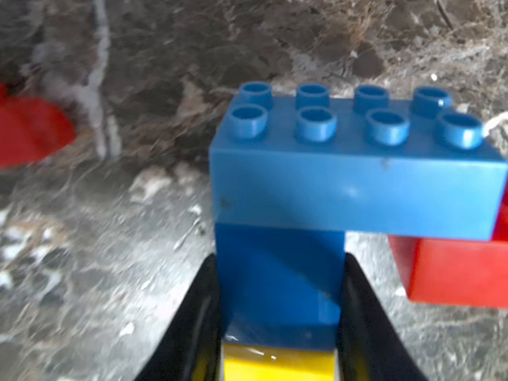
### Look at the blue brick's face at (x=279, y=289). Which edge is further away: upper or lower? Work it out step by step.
Normal (right, down, forward): x=-0.12, y=0.56, z=-0.82
Result: the lower edge

